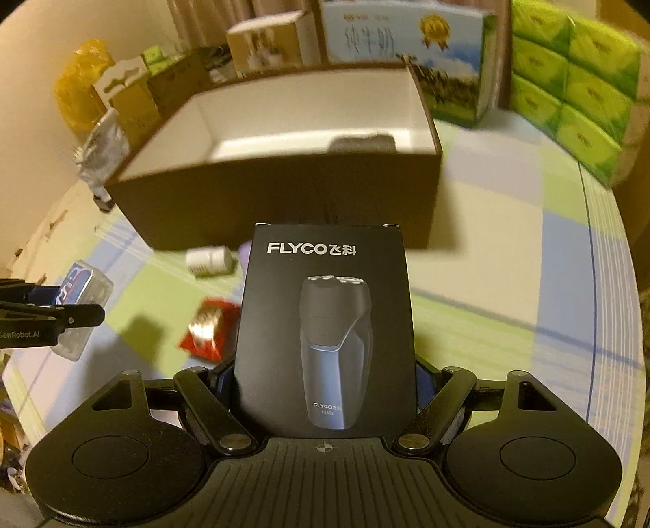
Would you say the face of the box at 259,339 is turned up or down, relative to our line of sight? up
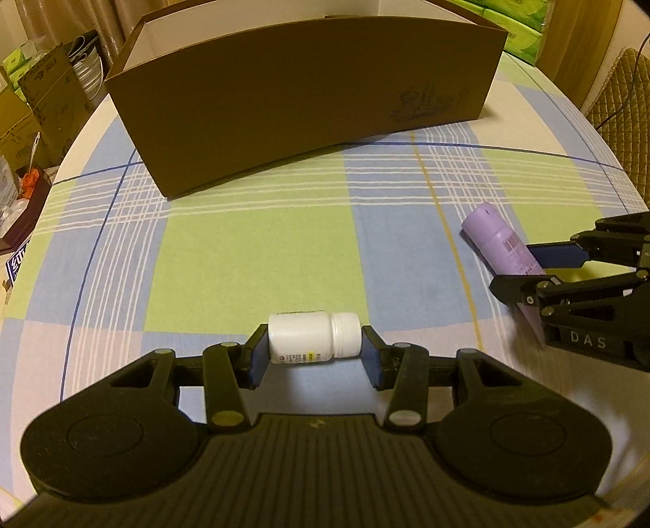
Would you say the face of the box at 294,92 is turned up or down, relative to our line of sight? down
